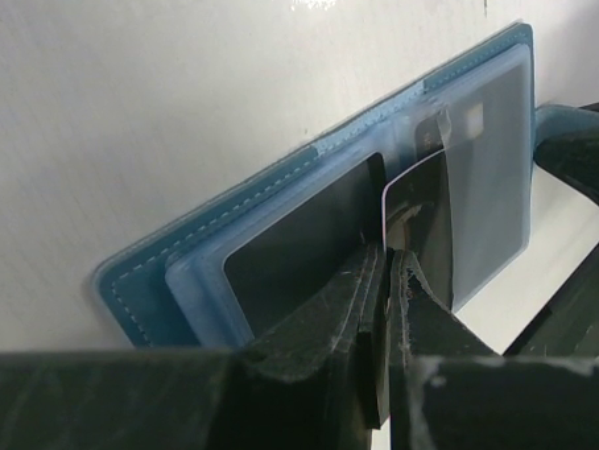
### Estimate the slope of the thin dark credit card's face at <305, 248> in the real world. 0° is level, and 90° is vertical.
2 degrees.

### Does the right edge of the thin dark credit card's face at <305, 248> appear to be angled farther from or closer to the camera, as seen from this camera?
Farther from the camera.

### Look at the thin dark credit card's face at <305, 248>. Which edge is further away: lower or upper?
The lower edge.

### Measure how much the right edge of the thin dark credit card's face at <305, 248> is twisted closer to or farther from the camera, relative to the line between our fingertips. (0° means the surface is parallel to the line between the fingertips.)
49 degrees farther from the camera.

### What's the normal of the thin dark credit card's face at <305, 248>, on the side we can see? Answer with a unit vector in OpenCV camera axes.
[0.61, 0.35, -0.71]

